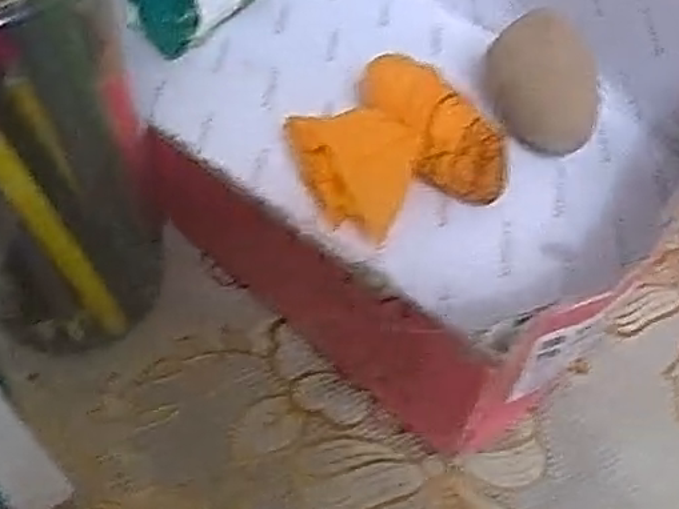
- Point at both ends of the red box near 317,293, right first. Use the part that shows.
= 493,438 and 135,155
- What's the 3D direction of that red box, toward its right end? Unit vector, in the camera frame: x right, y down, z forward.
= x=0.76, y=0.56, z=-0.33
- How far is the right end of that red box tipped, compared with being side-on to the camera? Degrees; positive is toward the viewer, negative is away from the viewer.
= 20
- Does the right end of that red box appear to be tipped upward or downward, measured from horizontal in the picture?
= down
